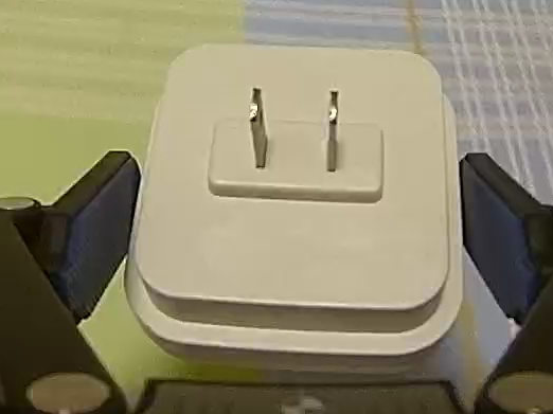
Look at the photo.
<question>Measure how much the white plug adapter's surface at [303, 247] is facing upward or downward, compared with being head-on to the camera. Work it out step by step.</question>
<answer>Normal (right, down, forward): x=-0.02, y=-0.50, z=-0.87
Result: 27 deg upward</answer>
